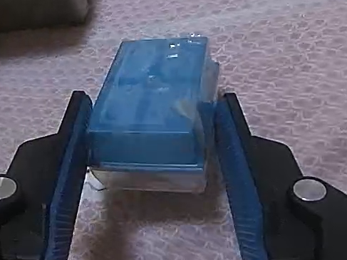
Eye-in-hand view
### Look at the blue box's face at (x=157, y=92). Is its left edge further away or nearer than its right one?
further away

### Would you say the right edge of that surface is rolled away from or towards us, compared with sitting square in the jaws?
towards

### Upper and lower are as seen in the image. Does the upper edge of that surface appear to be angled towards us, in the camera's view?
nope

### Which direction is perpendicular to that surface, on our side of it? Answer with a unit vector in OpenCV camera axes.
[-0.11, -0.65, -0.75]

